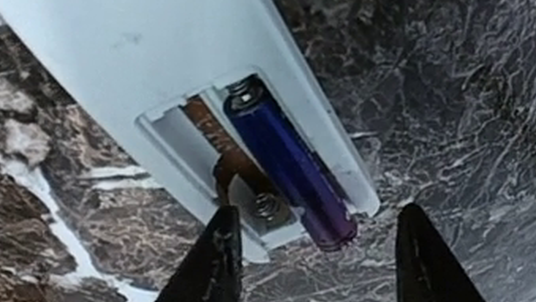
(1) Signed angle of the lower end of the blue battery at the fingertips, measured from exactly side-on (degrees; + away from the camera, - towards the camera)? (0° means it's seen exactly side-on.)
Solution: 40
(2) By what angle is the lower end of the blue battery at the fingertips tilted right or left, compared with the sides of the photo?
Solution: Right by 34 degrees.
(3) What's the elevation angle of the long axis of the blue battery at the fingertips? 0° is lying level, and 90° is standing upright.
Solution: 13 degrees.
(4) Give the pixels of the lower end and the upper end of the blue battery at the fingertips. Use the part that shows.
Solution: [345, 244] and [237, 84]
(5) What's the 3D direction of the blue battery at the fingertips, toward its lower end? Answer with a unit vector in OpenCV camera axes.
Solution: x=0.45, y=0.68, z=0.58
